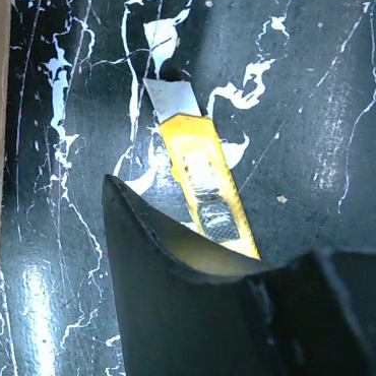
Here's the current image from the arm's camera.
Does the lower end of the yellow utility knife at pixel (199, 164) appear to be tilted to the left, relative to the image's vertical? no
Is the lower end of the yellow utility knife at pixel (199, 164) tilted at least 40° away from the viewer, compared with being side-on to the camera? no
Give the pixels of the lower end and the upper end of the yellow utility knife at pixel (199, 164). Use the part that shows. (239, 264) and (162, 71)
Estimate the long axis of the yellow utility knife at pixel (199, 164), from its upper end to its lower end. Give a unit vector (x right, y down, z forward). [0.32, 0.82, 0.47]
